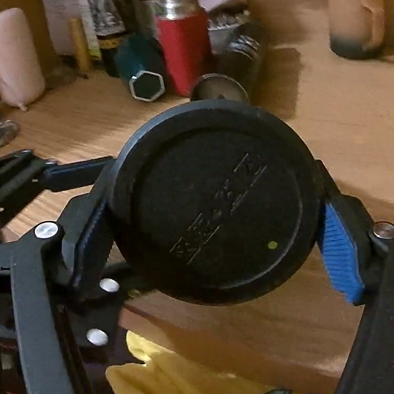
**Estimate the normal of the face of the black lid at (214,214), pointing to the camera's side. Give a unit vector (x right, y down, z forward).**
x=-0.04, y=0.20, z=-0.98

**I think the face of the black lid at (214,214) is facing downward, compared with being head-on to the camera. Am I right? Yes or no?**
Yes

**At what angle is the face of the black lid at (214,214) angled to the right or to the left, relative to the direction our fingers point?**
Right by 1°

